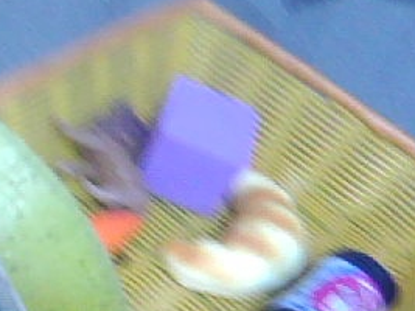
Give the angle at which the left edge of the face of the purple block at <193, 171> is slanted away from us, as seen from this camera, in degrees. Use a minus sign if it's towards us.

-2

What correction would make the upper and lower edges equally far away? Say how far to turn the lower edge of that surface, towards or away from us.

turn it 40° towards us

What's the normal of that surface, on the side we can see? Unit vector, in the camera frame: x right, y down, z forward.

[0.04, 0.63, -0.78]

